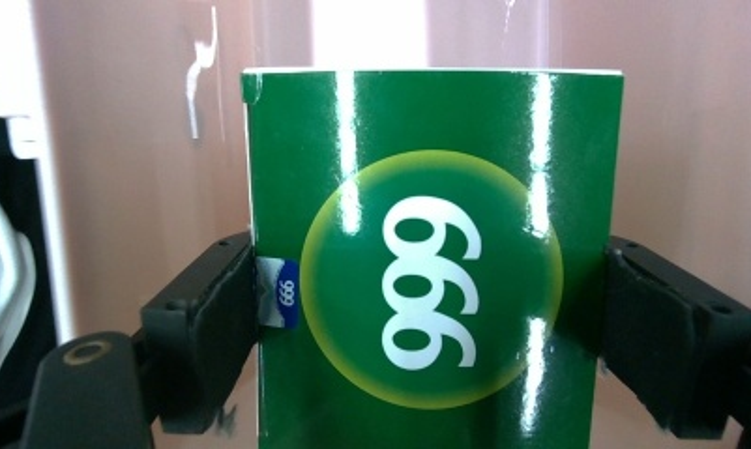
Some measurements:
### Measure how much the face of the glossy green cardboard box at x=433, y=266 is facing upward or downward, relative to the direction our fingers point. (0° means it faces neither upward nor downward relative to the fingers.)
Up by 10 deg

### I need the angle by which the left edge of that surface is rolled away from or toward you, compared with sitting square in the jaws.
Away by 2 deg

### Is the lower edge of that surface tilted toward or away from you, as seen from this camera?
Away

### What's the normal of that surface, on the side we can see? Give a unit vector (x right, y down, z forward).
x=-0.05, y=0.14, z=-0.99

